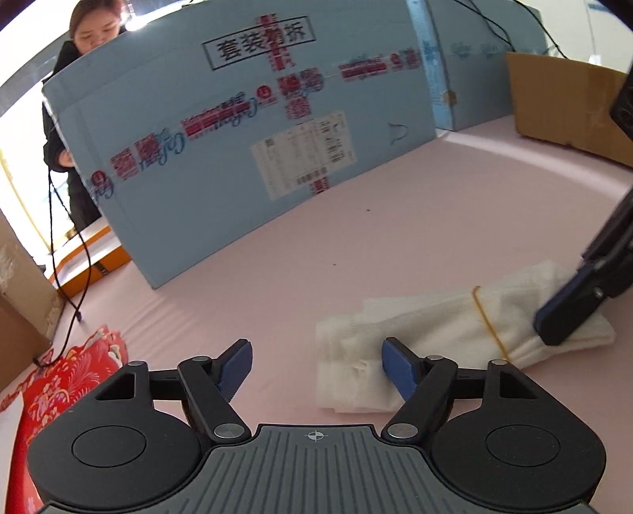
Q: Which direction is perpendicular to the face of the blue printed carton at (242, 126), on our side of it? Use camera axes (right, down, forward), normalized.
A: x=0.48, y=0.38, z=-0.79
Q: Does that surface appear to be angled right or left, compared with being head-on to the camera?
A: right
